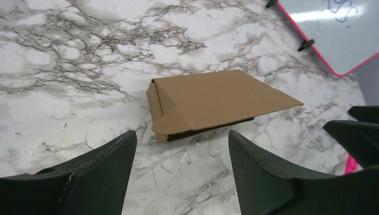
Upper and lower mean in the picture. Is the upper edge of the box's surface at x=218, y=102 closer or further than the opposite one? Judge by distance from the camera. further
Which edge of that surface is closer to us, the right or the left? left
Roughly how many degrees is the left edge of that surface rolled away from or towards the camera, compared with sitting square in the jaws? 4 deg towards
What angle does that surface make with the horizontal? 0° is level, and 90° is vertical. 47 deg
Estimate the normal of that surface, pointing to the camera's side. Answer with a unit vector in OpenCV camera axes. x=0.07, y=-0.86, z=-0.50
